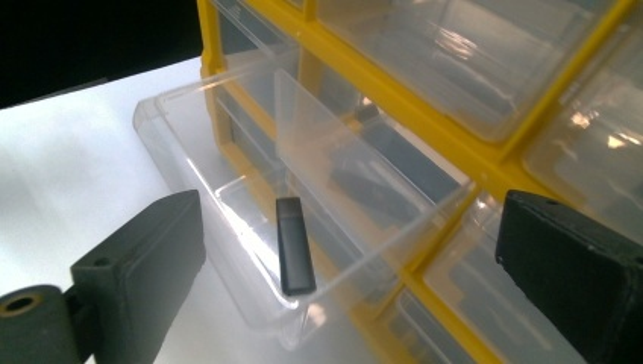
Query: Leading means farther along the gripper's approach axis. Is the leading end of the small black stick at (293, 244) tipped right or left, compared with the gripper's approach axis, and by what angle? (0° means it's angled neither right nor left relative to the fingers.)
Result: 11 degrees left
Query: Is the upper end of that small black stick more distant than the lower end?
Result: yep
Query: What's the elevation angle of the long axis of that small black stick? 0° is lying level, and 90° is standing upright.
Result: 2 degrees
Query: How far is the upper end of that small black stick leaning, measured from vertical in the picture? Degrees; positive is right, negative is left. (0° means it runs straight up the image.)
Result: -7
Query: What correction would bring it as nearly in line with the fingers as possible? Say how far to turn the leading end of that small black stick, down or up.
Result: turn it 36 degrees down
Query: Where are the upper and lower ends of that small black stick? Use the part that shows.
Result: (287, 196) and (300, 294)
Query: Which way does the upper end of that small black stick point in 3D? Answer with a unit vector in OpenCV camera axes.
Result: (-0.16, -0.80, 0.57)
